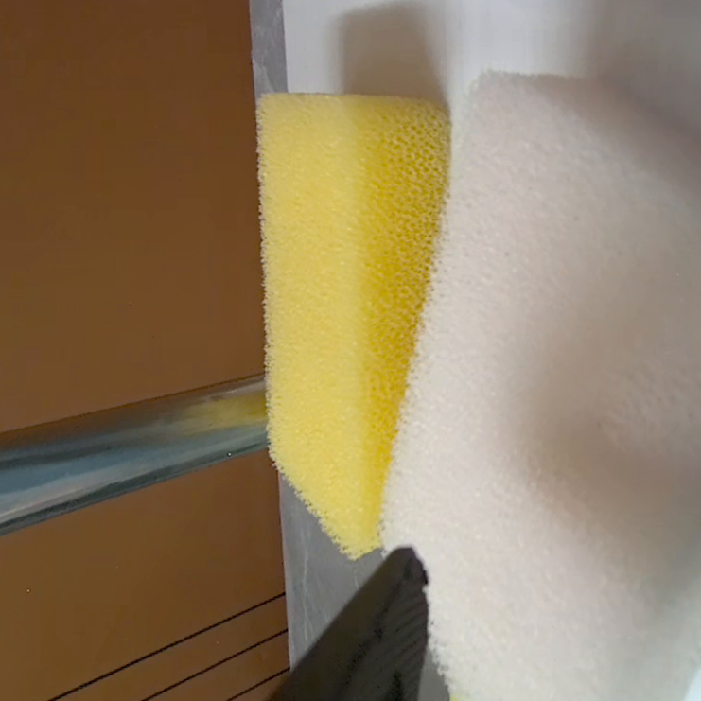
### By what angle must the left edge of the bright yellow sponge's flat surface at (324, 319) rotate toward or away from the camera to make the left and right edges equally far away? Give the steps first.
Normal (right, down, forward): (-0.92, 0.18, -0.36)
Result: turn it 70° toward the camera

